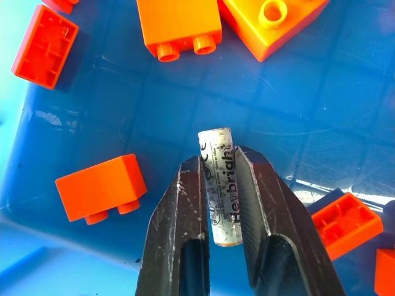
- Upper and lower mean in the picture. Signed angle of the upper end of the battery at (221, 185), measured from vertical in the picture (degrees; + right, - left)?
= -8
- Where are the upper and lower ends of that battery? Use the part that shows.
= (214, 129) and (229, 246)
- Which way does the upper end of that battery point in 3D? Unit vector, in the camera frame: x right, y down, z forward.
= [-0.13, -0.99, -0.04]
